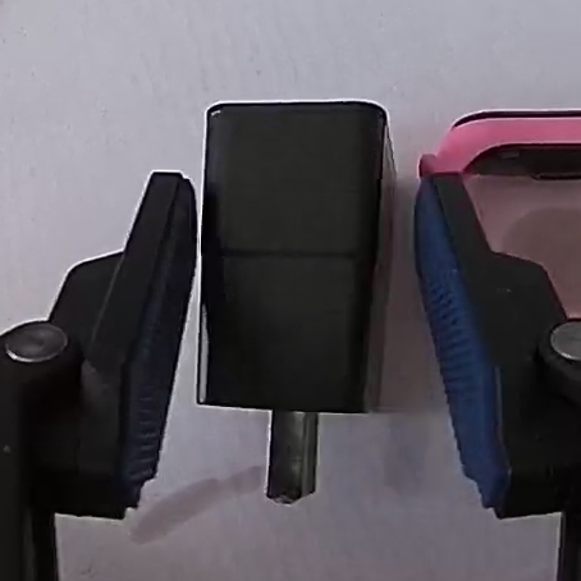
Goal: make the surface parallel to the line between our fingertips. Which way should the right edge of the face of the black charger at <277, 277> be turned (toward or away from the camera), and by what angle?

turn it 8° away from the camera

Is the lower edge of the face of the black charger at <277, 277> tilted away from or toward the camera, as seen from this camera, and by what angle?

3° toward

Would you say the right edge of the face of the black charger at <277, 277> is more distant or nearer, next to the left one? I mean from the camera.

nearer

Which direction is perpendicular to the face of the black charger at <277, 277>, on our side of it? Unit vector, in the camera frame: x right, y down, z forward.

(-0.15, -0.04, -0.99)

